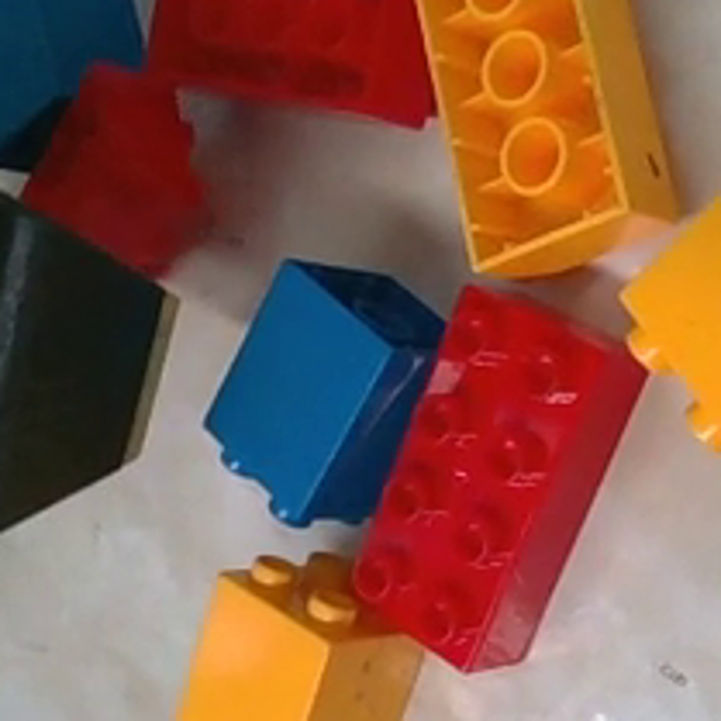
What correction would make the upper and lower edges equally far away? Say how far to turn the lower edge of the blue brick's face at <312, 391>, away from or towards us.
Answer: Turn it away from us by 2 degrees.
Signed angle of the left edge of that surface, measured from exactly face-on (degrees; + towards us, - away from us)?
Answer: -41
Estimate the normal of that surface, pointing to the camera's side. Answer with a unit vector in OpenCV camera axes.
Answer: x=-0.63, y=-0.04, z=-0.78
